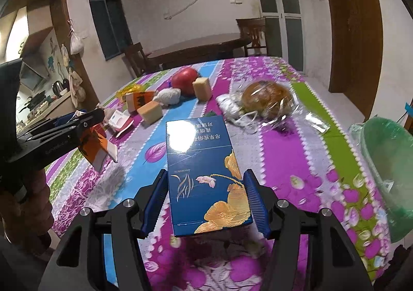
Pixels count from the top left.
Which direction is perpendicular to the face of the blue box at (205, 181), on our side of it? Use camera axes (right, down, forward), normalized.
[0.03, -0.55, -0.83]

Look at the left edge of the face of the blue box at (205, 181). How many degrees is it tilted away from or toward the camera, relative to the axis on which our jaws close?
1 degree toward

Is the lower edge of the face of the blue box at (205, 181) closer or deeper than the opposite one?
Closer

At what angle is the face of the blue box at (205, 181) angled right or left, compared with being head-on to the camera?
1 degree right

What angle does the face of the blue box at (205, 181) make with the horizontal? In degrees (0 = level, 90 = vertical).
20 degrees

